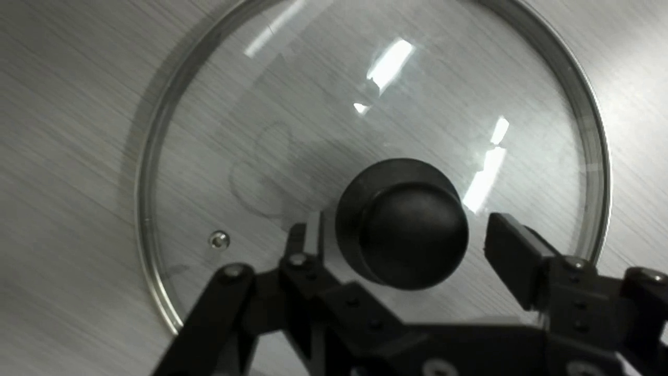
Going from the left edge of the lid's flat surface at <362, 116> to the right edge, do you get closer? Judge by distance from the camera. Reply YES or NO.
NO
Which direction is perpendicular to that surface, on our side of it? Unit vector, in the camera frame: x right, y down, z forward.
x=0.10, y=0.17, z=-0.98
